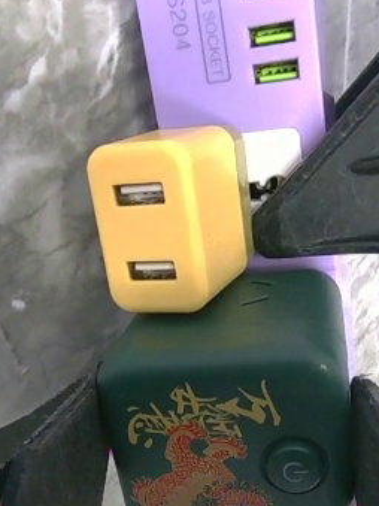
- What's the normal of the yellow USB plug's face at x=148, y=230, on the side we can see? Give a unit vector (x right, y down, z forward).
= x=-0.27, y=0.25, z=-0.93
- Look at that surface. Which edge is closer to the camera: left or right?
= right
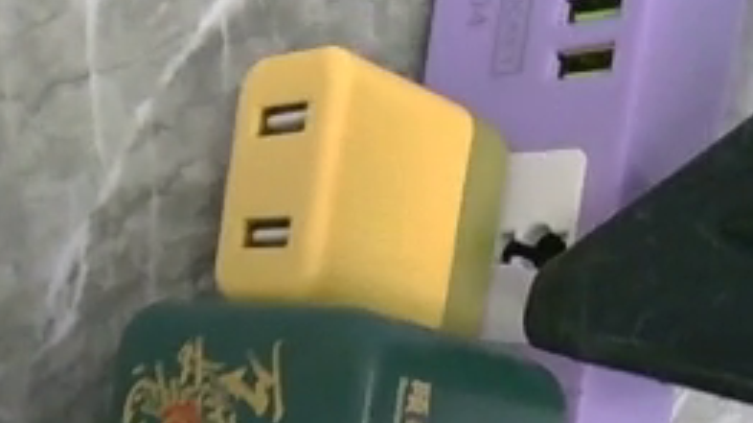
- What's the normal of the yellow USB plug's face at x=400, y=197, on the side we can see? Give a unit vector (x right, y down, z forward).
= x=0.64, y=-0.09, z=-0.76
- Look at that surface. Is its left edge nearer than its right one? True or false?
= true
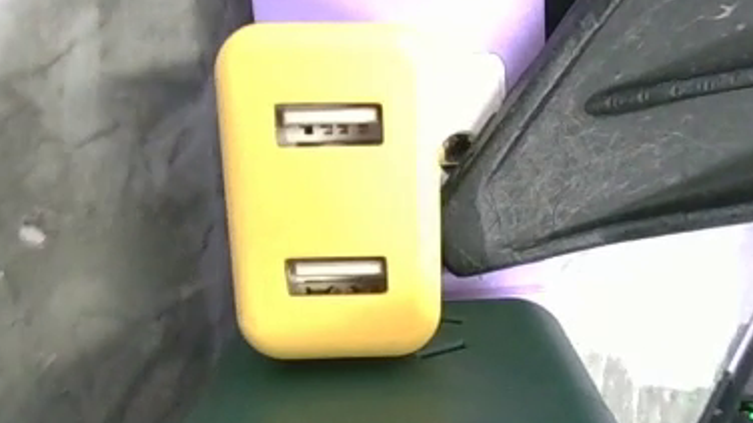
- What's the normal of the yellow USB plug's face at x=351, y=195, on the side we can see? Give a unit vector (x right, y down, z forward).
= x=0.05, y=0.14, z=-0.99
